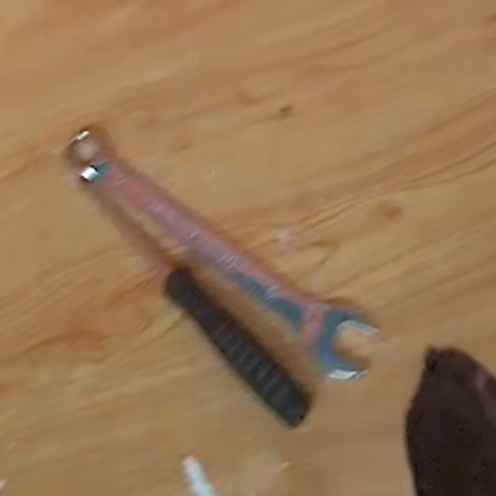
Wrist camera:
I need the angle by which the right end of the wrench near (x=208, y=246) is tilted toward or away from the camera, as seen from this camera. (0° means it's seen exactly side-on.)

toward the camera by 23 degrees

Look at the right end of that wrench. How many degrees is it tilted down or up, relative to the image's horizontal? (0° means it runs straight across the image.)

down by 36 degrees

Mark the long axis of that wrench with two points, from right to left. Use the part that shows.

(x=369, y=362) and (x=68, y=145)

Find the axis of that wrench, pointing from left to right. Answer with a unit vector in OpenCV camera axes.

(0.80, 0.49, -0.34)

